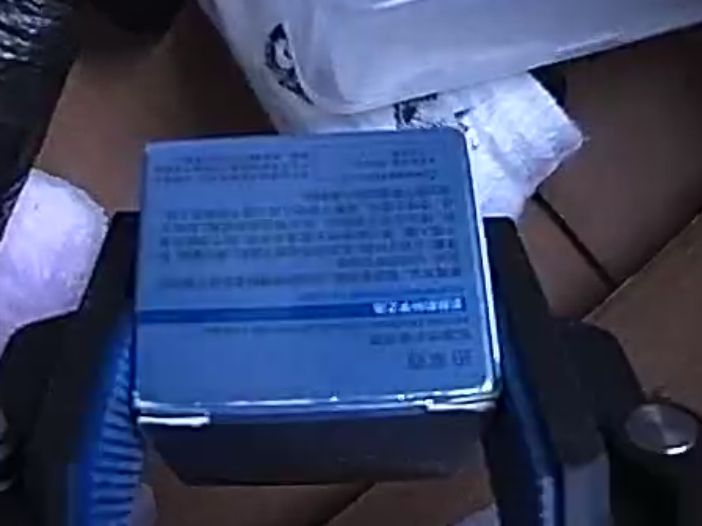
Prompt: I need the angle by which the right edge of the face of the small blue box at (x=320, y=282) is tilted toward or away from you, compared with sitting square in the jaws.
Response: Toward me by 4°.

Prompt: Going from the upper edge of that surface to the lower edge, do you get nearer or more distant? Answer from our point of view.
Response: Nearer.

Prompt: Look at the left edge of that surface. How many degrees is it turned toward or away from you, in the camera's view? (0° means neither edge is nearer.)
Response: Away from me by 3°.

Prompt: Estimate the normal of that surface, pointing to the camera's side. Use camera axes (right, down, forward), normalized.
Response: [-0.02, -0.40, -0.91]

